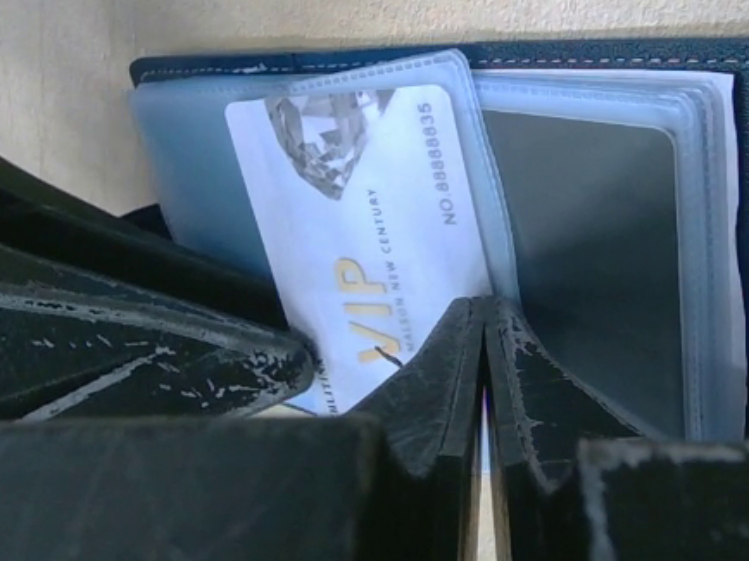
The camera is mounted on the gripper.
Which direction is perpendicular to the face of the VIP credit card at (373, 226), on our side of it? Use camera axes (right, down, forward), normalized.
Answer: (-0.55, 0.44, -0.71)
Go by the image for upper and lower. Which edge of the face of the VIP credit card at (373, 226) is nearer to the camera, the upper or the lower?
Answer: Upper
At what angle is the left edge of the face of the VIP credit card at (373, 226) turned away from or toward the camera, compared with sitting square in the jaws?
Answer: 25 deg away
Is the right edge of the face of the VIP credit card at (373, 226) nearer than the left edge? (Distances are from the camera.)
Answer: Yes
